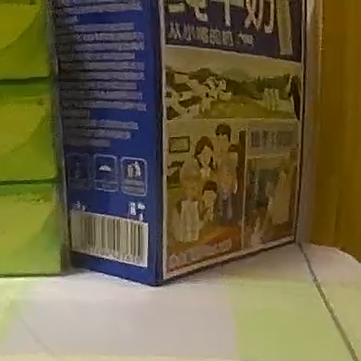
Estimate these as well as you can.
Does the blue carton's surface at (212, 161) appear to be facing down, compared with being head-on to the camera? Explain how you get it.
Normal (right, down, forward): (0.81, 0.13, -0.57)
Result: Yes.
